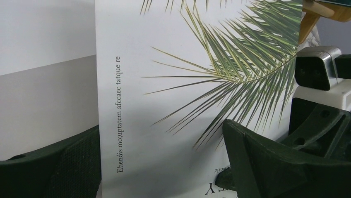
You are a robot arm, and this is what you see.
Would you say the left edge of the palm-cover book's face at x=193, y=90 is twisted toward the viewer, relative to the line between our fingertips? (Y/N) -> Y
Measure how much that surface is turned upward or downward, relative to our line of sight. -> 4° down
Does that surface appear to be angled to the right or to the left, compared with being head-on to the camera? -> right
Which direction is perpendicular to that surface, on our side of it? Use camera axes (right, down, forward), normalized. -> x=0.37, y=0.10, z=-0.92
